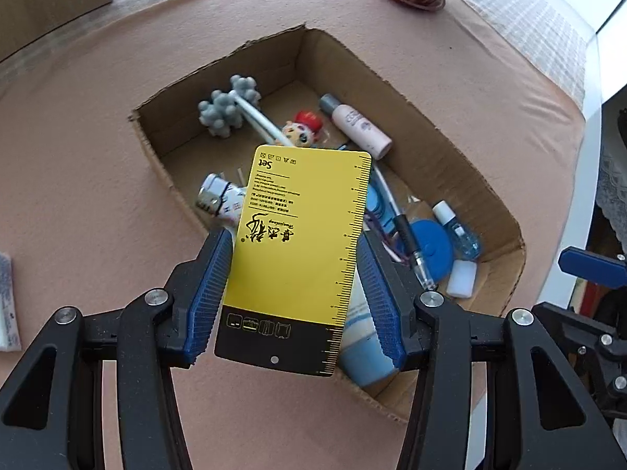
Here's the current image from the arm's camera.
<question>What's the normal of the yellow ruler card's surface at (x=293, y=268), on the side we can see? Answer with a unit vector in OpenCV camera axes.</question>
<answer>(0.11, -0.04, -0.99)</answer>
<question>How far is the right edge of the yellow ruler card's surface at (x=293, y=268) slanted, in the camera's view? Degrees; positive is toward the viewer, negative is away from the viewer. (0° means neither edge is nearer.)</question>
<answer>-3</answer>
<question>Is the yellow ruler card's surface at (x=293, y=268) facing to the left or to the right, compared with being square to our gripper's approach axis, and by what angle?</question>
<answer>3 degrees to the right</answer>
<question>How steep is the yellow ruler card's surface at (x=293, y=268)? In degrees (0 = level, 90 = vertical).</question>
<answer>15 degrees</answer>
